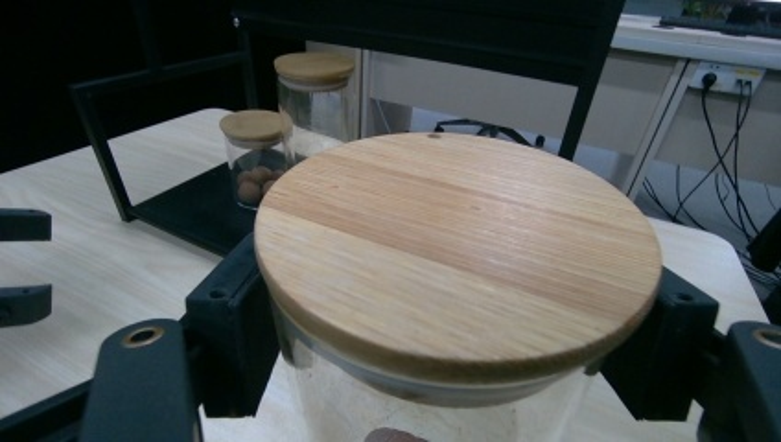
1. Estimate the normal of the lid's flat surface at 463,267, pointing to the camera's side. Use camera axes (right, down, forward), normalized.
x=0.02, y=-0.80, z=-0.60
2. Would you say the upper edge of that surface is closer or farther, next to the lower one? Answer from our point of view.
farther
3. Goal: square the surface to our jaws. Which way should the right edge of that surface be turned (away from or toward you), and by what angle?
turn it toward me by 1 deg
